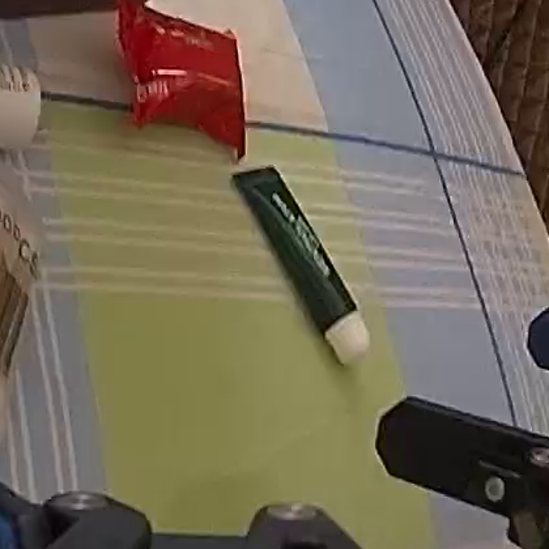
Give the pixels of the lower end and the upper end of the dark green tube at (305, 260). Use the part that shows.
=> (358, 358) and (246, 165)
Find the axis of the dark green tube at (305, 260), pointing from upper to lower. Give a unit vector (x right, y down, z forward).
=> x=0.52, y=0.82, z=-0.24
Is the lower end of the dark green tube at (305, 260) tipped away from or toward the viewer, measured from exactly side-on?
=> toward the viewer
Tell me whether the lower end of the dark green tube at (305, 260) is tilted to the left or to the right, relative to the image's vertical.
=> to the right
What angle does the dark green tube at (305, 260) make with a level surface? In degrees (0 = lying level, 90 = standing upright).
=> 7 deg
